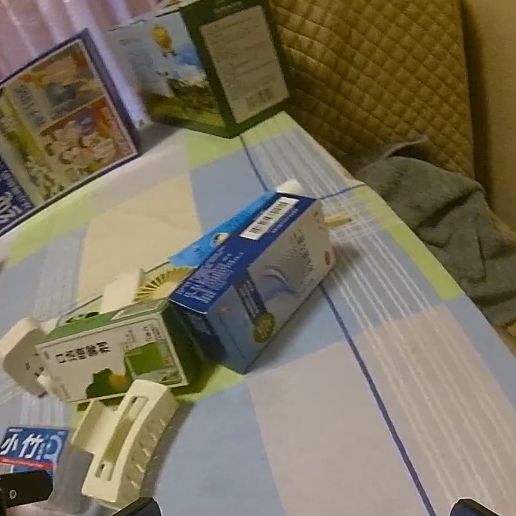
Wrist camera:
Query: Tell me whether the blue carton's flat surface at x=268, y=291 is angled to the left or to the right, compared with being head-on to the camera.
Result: To the right
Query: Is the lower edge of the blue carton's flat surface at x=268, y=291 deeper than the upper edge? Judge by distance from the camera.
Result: Yes
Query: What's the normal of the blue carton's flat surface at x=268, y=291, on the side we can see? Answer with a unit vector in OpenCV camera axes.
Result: x=0.72, y=0.20, z=-0.67
